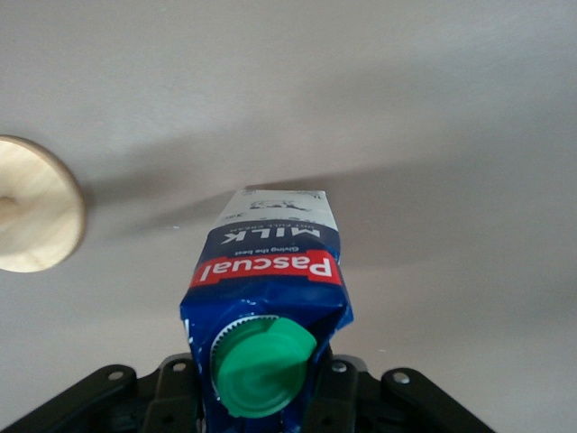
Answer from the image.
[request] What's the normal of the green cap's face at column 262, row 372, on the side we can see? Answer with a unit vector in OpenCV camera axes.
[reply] (0.10, 0.07, -0.99)
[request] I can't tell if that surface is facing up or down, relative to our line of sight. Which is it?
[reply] down
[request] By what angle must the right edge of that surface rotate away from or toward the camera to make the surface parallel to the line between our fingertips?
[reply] turn it 7° toward the camera
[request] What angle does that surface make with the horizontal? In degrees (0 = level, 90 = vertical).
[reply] 15°
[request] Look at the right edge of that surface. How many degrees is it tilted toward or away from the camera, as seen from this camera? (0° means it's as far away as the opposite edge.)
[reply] 3° away from the camera
